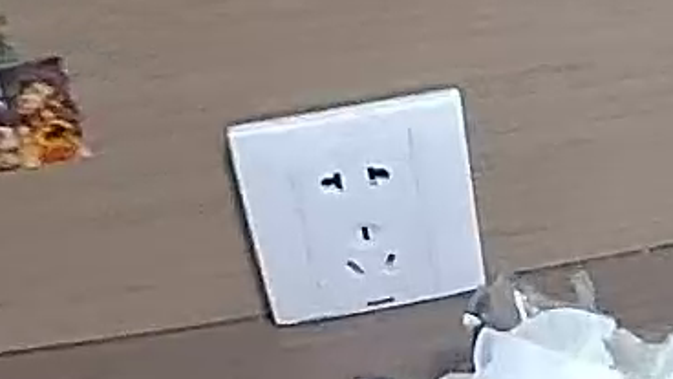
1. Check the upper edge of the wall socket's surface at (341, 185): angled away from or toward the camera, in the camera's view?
Toward.
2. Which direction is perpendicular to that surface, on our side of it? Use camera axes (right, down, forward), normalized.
(0.02, 0.48, -0.88)
